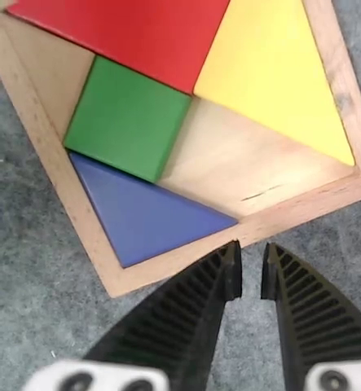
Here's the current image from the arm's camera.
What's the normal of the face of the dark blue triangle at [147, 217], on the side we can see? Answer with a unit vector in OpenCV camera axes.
(-0.12, 0.15, -0.98)

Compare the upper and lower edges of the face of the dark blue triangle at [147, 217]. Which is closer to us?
Upper.

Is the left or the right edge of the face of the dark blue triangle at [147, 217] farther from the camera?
Left.

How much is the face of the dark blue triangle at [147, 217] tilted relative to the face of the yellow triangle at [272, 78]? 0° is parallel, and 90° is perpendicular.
1°.

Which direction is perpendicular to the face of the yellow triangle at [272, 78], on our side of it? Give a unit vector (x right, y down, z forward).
(-0.12, 0.16, -0.98)

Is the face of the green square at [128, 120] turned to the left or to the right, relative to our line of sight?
Left.

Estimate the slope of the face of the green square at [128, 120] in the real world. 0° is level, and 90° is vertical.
1°.

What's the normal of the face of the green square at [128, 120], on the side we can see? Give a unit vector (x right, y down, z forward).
(-0.16, 0.15, -0.97)

